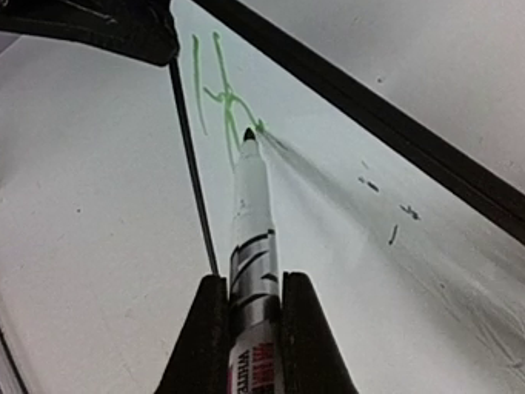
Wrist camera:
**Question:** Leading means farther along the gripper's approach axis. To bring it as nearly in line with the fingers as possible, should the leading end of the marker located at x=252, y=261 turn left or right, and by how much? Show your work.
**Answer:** Ends: upper x=250, y=128; lower x=255, y=393
Axis, lower to upper (right, down, forward): [-0.03, -0.61, 0.79]
Fingers: [-0.01, -0.71, 0.71]
Result: turn it 1° right

